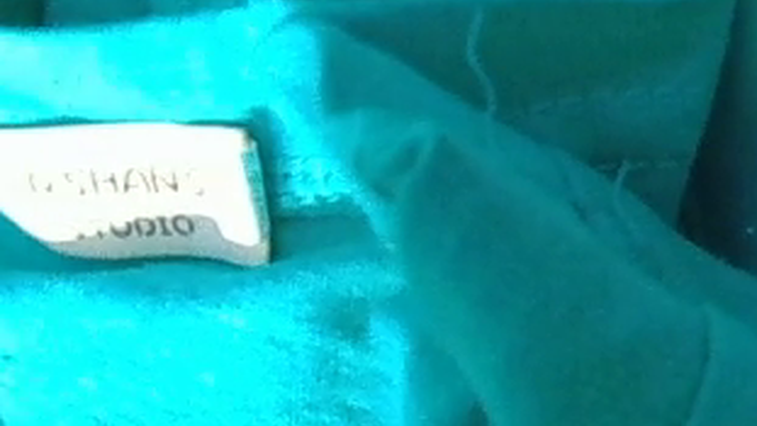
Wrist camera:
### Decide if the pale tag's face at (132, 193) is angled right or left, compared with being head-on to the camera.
left

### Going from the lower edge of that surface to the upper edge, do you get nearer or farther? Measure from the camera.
nearer

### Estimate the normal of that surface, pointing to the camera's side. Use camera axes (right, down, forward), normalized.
x=-0.57, y=0.40, z=-0.72

